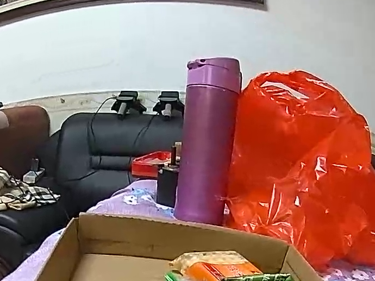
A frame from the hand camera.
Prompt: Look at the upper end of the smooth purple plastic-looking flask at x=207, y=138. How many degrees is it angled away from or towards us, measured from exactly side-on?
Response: Away by 5°.

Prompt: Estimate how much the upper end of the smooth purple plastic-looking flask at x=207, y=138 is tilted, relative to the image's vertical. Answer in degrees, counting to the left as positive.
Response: -5

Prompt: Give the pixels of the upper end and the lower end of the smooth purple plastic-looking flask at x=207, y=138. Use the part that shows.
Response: x=212, y=55 and x=199, y=223

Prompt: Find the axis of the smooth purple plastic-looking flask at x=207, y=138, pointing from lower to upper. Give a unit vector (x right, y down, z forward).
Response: (0.10, -0.99, 0.06)

